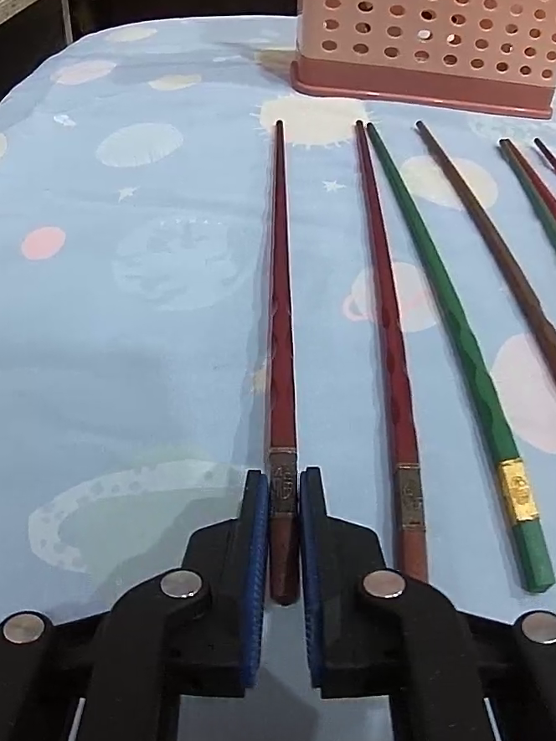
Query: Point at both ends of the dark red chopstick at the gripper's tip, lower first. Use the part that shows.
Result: (x=284, y=605) and (x=278, y=120)
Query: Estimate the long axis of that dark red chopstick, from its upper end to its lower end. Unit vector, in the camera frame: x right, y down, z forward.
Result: x=0.01, y=0.79, z=-0.61
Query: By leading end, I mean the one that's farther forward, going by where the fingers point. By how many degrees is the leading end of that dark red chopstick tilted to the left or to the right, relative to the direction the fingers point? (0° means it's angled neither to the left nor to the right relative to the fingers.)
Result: 1° left
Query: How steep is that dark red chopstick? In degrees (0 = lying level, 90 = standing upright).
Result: 2°
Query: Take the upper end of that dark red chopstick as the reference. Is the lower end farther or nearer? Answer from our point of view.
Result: nearer
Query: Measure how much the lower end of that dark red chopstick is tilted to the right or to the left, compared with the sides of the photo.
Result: 1° right
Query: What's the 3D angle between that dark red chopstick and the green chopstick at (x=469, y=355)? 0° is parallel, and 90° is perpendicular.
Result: 5°
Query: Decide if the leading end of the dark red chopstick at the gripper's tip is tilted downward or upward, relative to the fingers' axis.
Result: up
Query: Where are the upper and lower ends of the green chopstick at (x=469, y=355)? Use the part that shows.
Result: (x=369, y=127) and (x=542, y=592)
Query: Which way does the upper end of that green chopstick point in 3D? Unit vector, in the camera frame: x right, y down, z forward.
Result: x=-0.09, y=-0.81, z=0.58
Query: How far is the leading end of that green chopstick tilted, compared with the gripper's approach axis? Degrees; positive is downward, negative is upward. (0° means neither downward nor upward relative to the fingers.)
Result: -37
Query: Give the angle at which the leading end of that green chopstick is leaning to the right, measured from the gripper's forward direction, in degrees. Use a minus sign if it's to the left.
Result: -7
